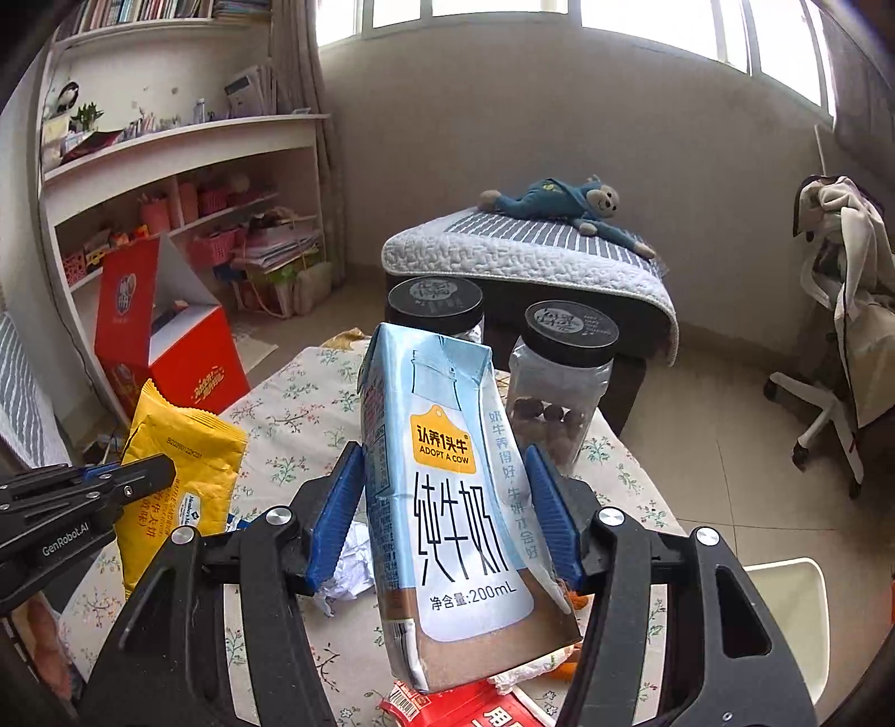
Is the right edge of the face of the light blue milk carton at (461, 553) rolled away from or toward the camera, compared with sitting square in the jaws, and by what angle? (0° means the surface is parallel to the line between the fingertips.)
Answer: away by 25 degrees
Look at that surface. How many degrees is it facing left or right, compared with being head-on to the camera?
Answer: right by 28 degrees
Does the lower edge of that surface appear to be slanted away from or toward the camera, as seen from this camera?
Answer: toward
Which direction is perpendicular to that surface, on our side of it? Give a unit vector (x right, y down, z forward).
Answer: [0.42, -0.66, -0.62]
